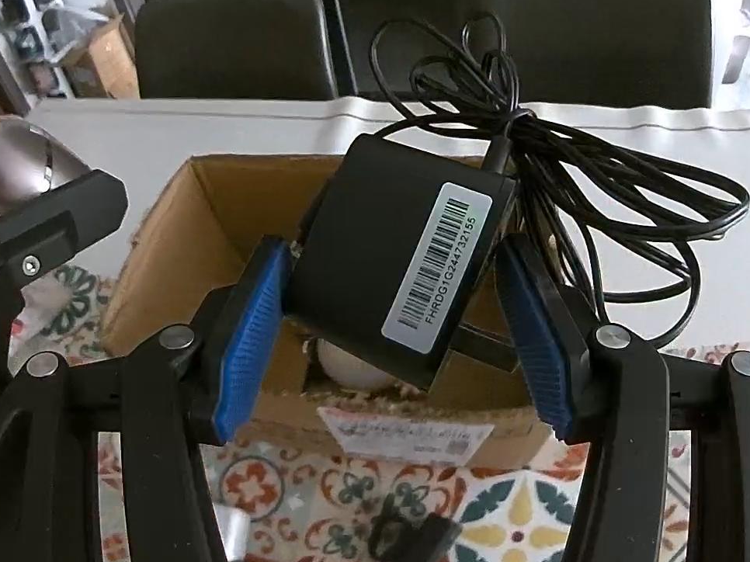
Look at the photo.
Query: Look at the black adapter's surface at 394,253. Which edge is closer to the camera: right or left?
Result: The right edge.
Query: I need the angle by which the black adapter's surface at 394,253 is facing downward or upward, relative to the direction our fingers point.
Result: Upward by 38°.
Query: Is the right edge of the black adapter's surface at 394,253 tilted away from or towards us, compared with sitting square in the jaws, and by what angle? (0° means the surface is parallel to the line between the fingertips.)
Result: Towards us by 16°.
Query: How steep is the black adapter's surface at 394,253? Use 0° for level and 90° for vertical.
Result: 28°.
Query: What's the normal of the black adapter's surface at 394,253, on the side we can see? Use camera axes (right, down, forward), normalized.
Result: [-0.31, -0.06, -0.95]
